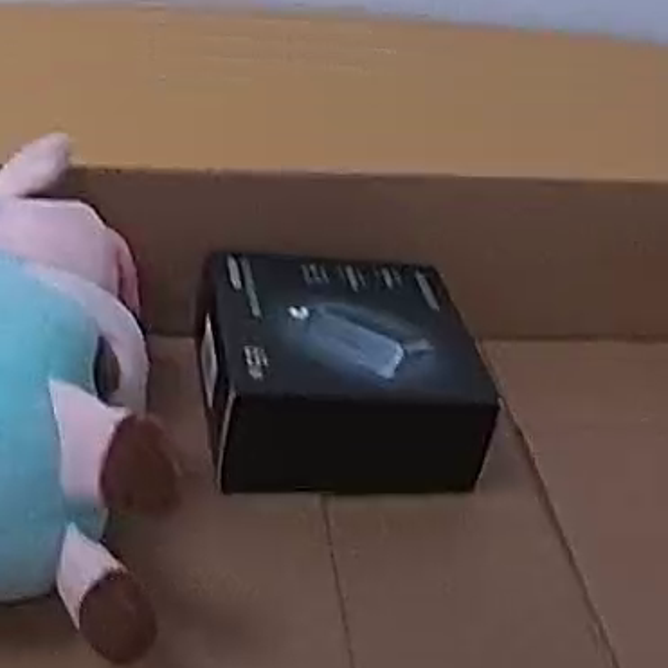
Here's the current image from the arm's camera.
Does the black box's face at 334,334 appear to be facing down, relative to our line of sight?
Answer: No.
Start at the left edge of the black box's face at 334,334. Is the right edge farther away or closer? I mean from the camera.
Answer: Farther away.
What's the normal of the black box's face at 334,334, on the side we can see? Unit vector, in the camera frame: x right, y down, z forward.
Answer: x=0.18, y=-0.83, z=-0.53
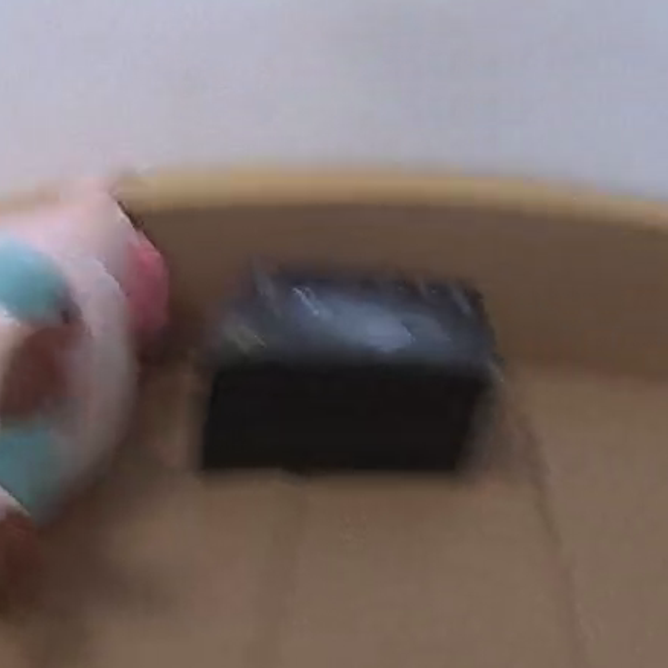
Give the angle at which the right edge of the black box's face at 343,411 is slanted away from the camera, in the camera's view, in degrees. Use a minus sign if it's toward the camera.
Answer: -2
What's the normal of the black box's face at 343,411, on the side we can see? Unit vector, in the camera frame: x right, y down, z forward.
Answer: x=-0.05, y=0.30, z=-0.95
